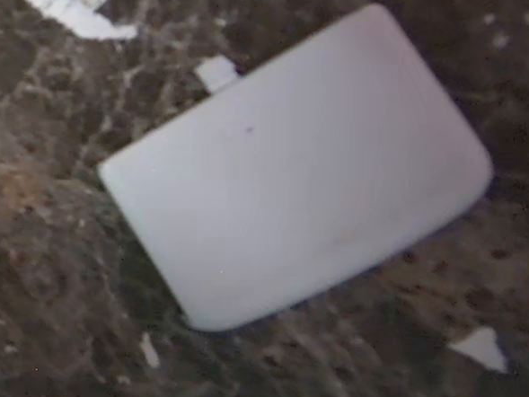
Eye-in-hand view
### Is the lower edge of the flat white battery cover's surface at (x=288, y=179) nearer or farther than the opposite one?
farther

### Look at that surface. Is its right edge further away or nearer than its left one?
further away

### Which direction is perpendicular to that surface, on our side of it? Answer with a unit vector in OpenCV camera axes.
(0.42, 0.16, -0.90)

